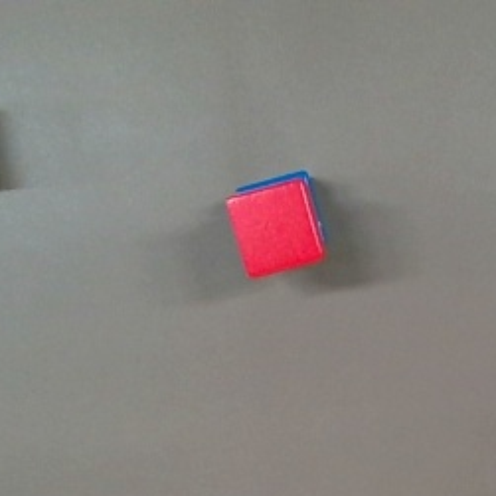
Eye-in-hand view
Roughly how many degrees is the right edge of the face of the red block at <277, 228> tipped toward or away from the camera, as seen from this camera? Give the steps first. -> Normal (right, down, forward): (-0.21, 0.10, -0.97)
Result: Toward by 10°.
